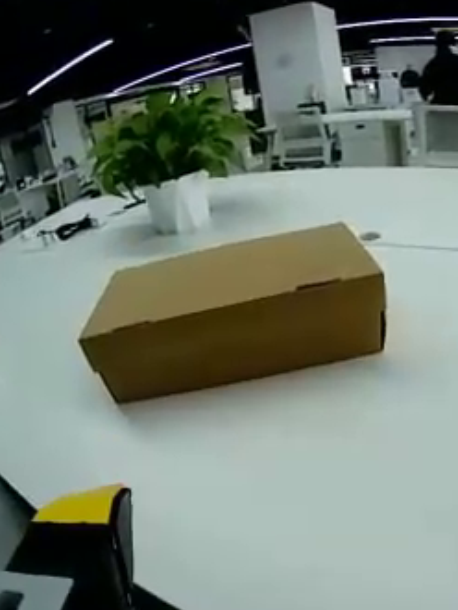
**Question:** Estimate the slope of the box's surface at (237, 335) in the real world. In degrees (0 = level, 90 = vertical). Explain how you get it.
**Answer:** Normal (right, down, forward): (0.00, 0.53, -0.85)
Up: (-0.24, -0.85, -0.47)
Result: 88°

